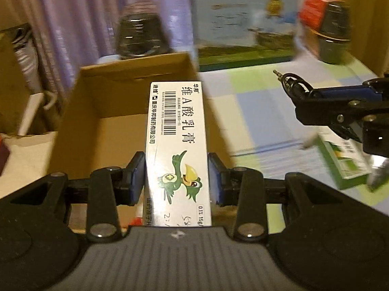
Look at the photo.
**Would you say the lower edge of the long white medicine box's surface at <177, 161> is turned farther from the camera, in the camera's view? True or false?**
false

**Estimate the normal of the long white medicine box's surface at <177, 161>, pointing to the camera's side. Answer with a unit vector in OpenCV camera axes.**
x=0.03, y=-0.40, z=-0.92

